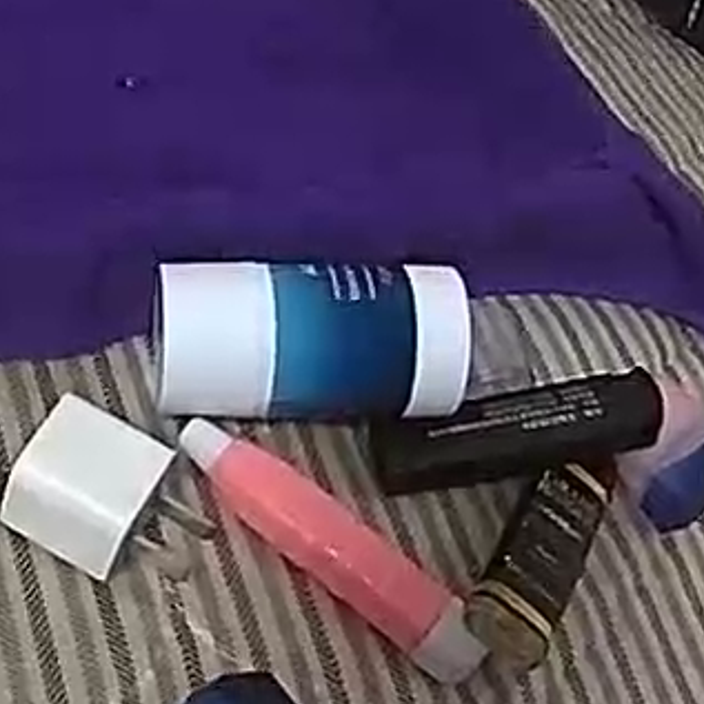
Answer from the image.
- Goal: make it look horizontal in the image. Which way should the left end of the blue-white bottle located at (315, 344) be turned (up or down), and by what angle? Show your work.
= Ends: left (152, 344); right (477, 344)
Result: 0°
